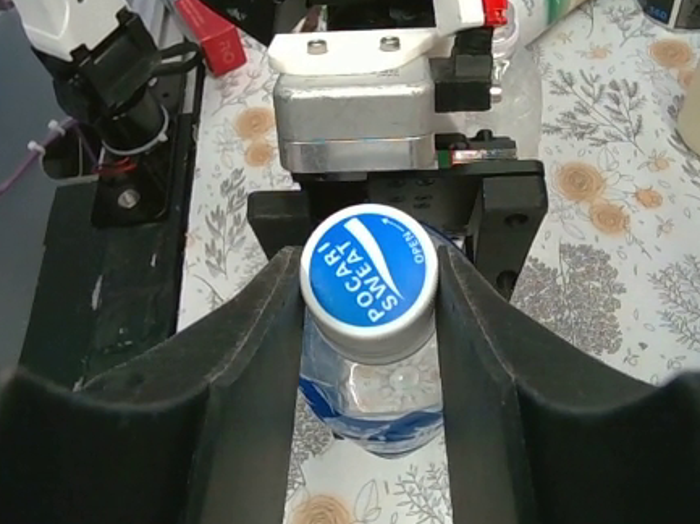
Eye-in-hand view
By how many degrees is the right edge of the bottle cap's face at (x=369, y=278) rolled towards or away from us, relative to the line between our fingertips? Towards by 2 deg.
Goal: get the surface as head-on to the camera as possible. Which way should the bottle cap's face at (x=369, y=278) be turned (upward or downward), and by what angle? Turn it down by 14 deg.
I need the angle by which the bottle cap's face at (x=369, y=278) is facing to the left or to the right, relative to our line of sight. Left by 3 deg.
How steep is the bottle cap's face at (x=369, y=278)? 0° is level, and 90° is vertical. 14 deg.
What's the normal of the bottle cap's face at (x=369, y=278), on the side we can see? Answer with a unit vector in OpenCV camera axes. x=-0.08, y=-0.27, z=-0.96
